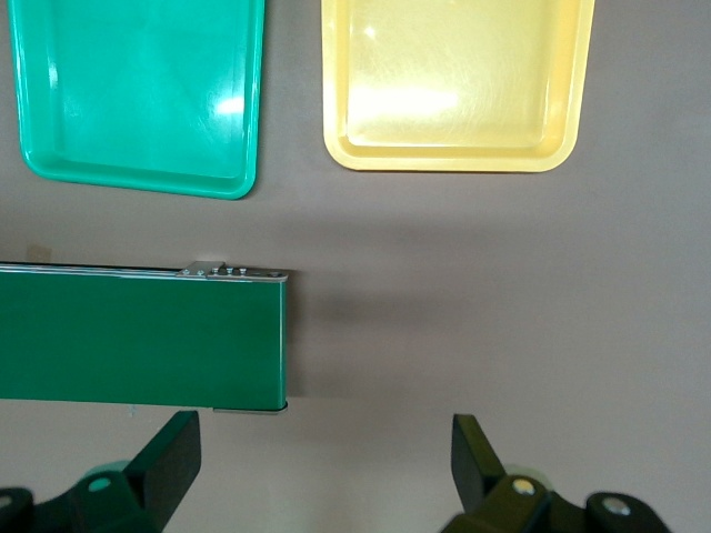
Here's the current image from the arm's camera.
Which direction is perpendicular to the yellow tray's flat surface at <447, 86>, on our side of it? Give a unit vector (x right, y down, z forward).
[-0.02, 0.24, -0.97]
